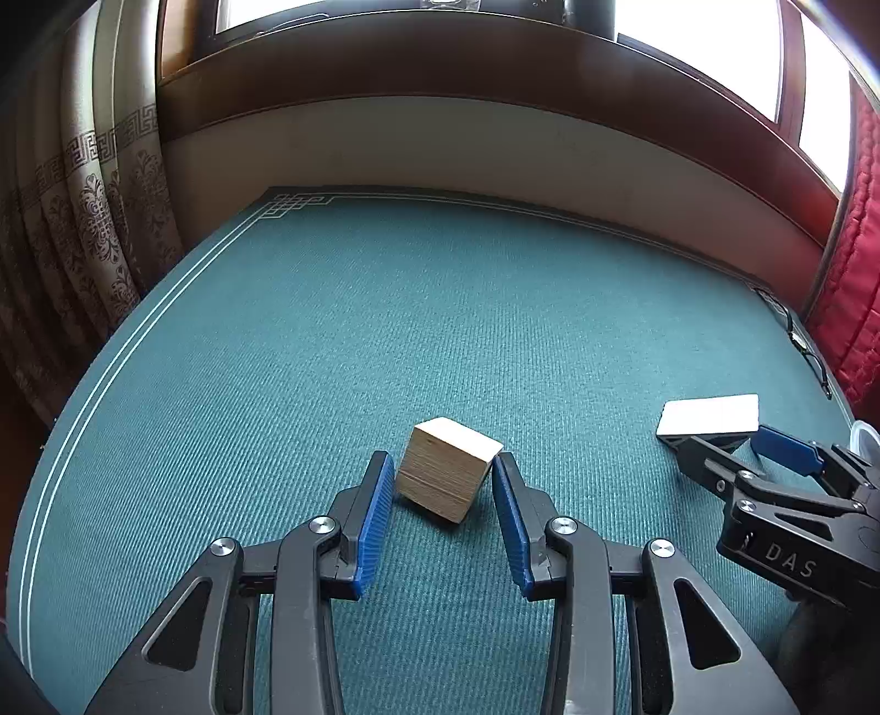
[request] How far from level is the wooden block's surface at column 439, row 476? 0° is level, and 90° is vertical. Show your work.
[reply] Normal (right, down, forward): x=-0.39, y=0.05, z=-0.92
Up: x=0.07, y=-0.69, z=-0.72
Result: 53 degrees
